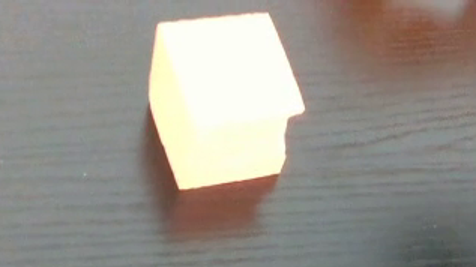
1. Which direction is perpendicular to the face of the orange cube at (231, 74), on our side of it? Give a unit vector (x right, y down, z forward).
x=0.17, y=-0.60, z=-0.78
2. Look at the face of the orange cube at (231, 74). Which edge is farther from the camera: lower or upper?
the upper edge
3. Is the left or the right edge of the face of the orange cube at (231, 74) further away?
the right edge
